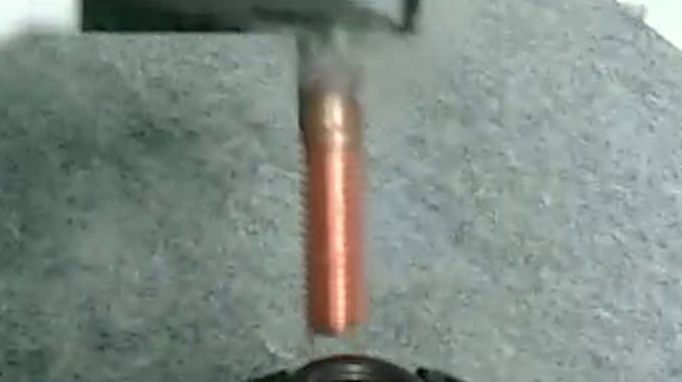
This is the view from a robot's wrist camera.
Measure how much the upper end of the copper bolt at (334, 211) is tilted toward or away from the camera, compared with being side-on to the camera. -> Away by 1°
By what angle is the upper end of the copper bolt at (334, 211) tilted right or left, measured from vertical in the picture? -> 0°
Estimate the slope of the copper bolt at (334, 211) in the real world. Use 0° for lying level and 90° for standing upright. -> 44°
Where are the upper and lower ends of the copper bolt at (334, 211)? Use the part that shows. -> (335, 86) and (334, 335)
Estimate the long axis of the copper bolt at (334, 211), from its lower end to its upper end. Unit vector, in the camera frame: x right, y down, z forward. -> x=0.01, y=-1.00, z=0.04
